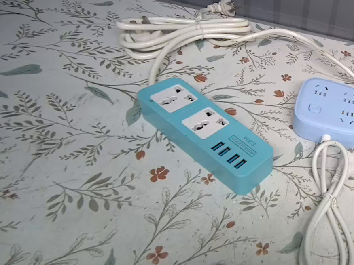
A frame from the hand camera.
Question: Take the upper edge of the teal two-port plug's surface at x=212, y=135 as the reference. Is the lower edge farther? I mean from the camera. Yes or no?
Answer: No.

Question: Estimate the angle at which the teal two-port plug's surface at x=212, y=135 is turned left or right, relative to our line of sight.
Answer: Left by 7 deg.

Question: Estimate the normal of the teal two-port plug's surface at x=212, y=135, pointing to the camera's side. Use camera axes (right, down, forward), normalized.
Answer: [-0.16, -0.68, -0.72]

